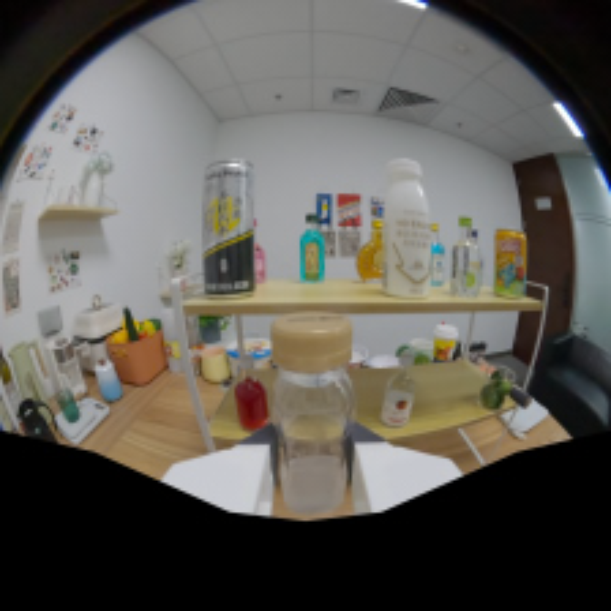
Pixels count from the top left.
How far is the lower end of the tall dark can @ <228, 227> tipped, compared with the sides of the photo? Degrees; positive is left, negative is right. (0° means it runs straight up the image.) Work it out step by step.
Ends: lower <232, 297>; upper <229, 159>
Result: -1

